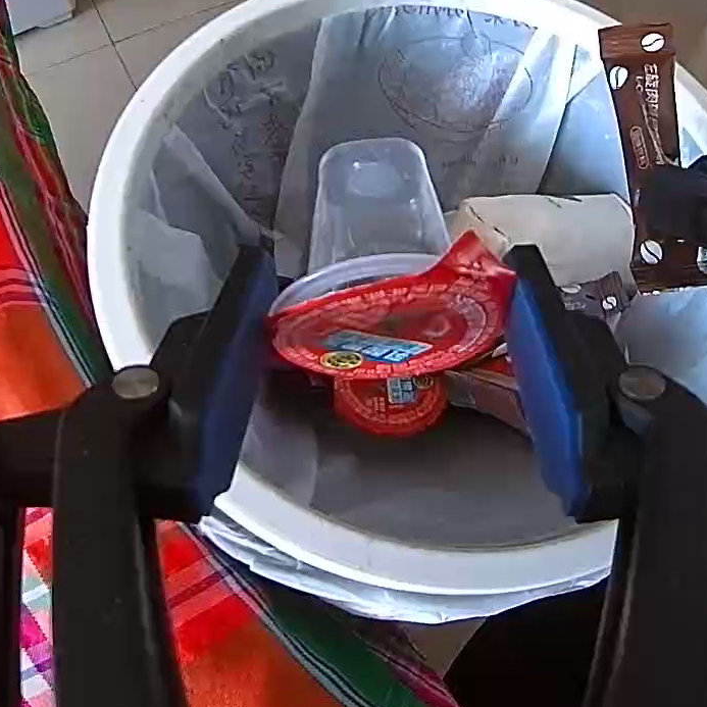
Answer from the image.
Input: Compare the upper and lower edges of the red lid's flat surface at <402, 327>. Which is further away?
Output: Lower
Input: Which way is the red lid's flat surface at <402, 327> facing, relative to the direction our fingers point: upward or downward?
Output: Down
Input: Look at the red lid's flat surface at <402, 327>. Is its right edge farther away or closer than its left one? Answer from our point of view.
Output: Farther away
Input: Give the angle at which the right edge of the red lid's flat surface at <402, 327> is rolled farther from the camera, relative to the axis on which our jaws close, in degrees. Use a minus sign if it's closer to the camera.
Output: 6
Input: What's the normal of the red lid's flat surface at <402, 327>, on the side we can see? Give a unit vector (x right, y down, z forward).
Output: (0.07, 0.88, -0.47)
